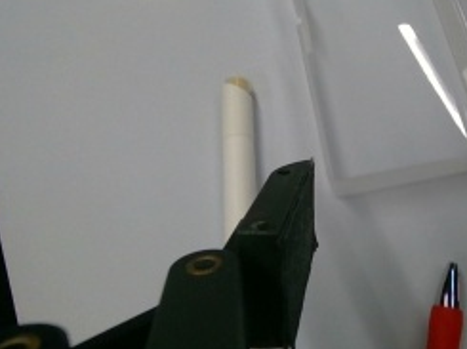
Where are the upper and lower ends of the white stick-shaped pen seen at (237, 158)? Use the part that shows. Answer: (238, 77) and (237, 240)
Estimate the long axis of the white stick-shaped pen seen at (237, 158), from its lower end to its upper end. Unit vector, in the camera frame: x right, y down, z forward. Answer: [0.00, -0.95, 0.32]
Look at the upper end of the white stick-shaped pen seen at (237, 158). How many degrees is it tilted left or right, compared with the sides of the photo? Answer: 0°
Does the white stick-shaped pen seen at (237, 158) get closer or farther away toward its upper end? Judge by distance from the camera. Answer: Farther away
